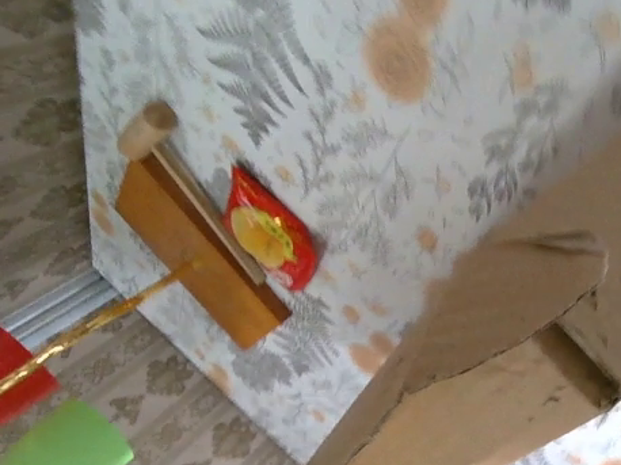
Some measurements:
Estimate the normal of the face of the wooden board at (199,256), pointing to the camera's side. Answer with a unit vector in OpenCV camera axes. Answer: [-0.65, 0.49, -0.58]
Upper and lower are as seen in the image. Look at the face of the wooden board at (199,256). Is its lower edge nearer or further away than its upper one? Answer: further away
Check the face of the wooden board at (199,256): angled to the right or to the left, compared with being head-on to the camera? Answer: to the left
